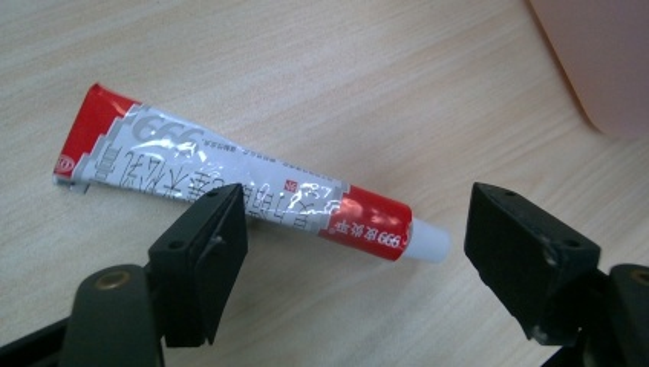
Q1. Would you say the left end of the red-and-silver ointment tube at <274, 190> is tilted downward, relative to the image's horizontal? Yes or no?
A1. no

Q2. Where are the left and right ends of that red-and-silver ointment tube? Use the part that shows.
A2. <72, 122> and <449, 247>

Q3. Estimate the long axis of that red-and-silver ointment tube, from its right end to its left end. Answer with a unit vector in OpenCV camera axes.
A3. (-0.95, -0.32, -0.08)

